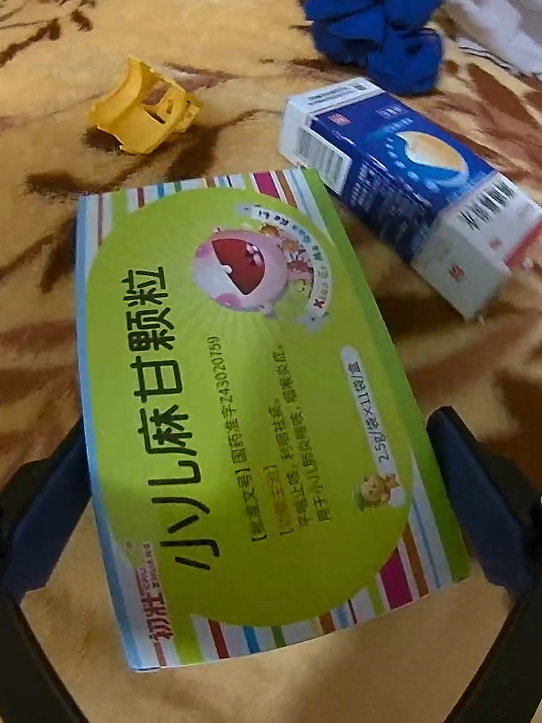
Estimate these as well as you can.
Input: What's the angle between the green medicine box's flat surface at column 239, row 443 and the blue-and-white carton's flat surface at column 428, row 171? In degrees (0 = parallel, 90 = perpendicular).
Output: 4 deg
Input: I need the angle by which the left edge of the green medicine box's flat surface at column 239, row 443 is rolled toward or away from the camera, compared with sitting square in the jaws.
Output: Toward by 7 deg
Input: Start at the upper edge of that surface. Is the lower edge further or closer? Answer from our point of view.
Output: Closer
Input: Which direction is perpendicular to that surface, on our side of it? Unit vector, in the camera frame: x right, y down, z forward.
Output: [0.13, -0.41, -0.90]
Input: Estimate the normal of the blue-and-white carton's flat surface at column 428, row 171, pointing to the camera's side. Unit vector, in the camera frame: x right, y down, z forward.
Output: [0.07, -0.38, -0.92]
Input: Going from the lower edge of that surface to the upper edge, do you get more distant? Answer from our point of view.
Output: Yes
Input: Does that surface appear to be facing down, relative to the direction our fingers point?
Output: No
